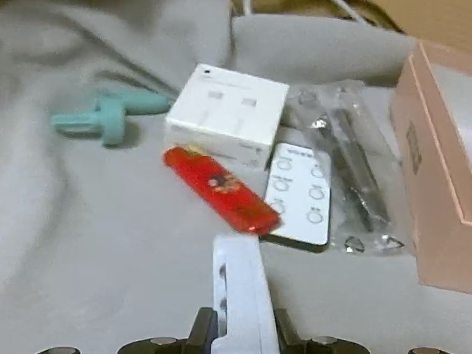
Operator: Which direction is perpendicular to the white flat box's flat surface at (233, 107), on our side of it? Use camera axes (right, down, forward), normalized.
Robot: [0.11, -0.69, -0.72]
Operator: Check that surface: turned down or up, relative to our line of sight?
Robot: Up
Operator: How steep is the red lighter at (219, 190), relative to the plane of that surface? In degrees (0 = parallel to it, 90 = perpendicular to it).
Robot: 6 degrees
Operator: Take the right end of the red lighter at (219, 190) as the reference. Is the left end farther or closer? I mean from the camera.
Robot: Farther
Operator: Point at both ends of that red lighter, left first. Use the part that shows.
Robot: (169, 145) and (270, 234)
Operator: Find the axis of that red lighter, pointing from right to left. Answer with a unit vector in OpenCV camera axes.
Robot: [-0.64, -0.53, 0.55]
